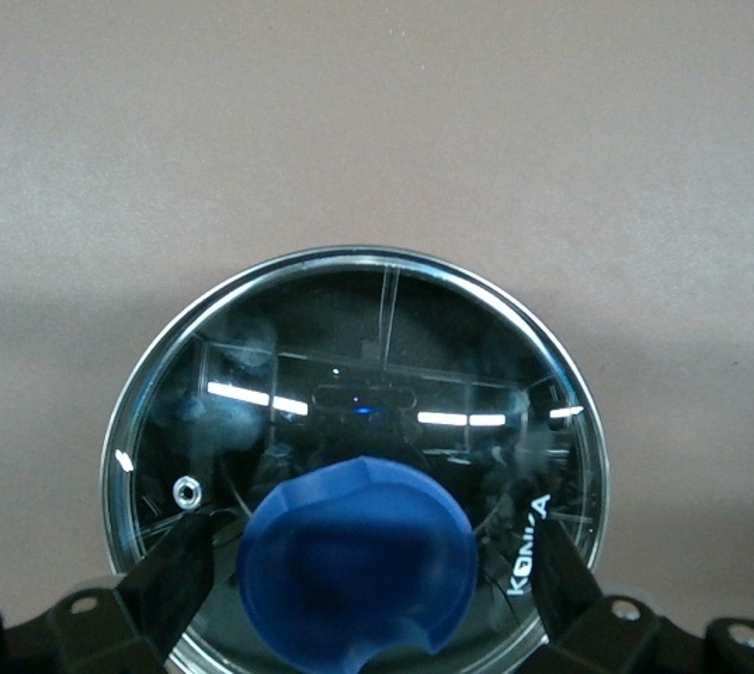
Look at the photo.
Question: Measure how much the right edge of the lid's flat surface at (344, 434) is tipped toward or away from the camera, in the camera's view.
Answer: Toward by 5°

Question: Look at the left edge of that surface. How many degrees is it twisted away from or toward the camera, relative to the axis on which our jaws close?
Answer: Toward by 2°

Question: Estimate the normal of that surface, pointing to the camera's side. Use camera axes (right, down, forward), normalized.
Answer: (-0.03, -0.08, -1.00)

